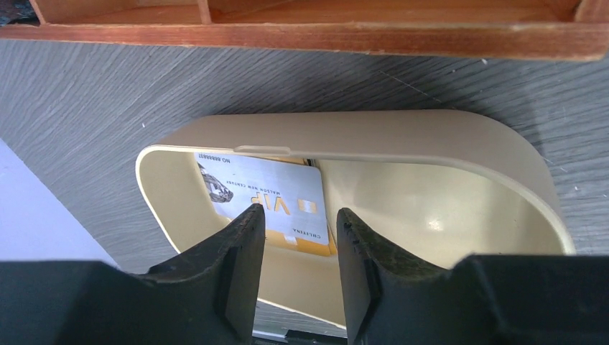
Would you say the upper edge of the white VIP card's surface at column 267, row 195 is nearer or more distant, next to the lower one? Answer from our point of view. nearer
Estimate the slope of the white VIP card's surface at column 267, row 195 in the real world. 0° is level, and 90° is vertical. 3 deg
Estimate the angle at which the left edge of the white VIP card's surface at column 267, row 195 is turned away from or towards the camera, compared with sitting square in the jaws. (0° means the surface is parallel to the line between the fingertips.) away by 24 deg
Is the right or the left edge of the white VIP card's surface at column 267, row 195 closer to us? right
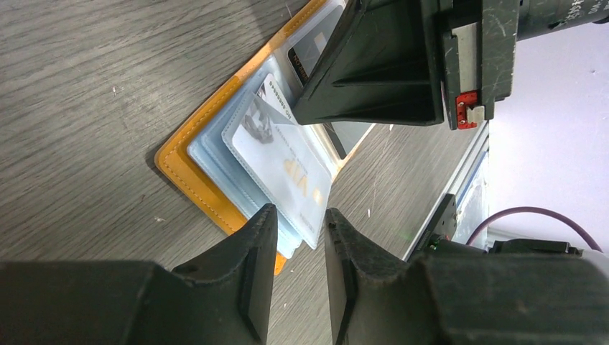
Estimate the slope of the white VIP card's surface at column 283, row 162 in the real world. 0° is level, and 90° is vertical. 14 deg
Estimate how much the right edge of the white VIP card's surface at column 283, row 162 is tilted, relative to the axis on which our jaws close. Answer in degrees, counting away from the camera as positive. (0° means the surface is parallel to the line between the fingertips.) 55
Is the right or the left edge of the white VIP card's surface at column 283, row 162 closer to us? left
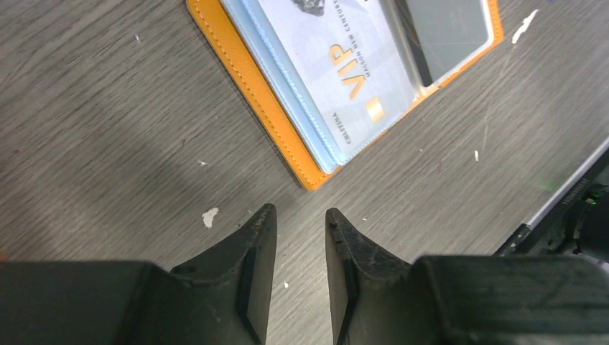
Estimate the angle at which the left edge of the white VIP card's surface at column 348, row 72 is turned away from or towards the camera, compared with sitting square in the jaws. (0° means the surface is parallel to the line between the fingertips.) towards by 23 deg
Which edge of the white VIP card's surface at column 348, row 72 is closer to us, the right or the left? left
